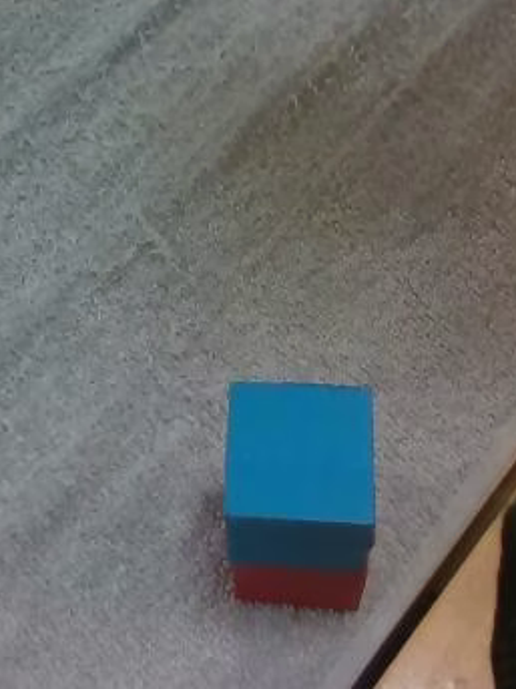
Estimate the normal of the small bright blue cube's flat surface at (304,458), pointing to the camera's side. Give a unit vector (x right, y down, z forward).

x=0.01, y=-0.46, z=-0.89

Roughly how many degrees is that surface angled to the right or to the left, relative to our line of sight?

to the right by 3°

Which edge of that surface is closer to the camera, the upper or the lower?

the lower edge

